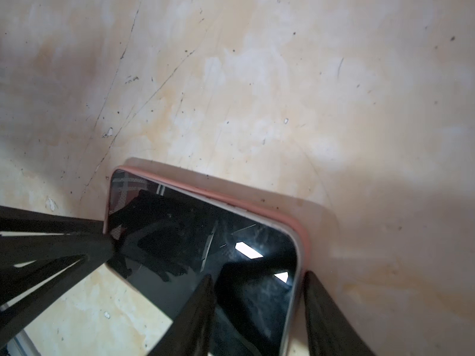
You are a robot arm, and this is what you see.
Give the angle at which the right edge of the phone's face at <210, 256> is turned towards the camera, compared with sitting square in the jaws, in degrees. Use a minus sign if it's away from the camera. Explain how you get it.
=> Normal (right, down, forward): x=-0.52, y=0.02, z=-0.85
Line between the fingertips: x=1.00, y=0.00, z=-0.08
Result: 27
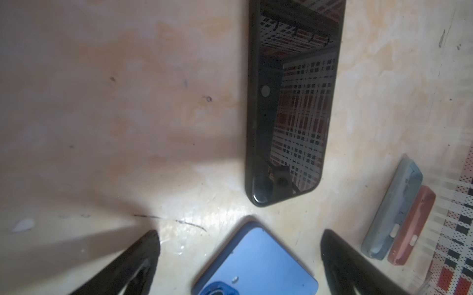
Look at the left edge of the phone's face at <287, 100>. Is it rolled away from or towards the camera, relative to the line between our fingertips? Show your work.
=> Normal (right, down, forward): x=0.46, y=0.23, z=-0.86
Line between the fingertips: x=1.00, y=0.00, z=-0.01
Result: Towards
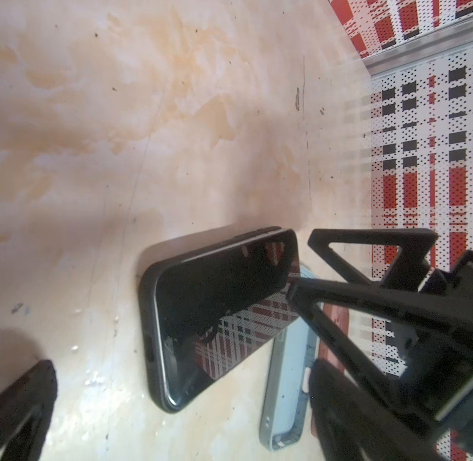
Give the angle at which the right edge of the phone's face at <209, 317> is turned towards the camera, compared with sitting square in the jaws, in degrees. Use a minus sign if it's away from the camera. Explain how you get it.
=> Normal (right, down, forward): x=0.80, y=-0.01, z=-0.60
Line between the fingertips: x=0.98, y=0.00, z=0.22
Result: -40
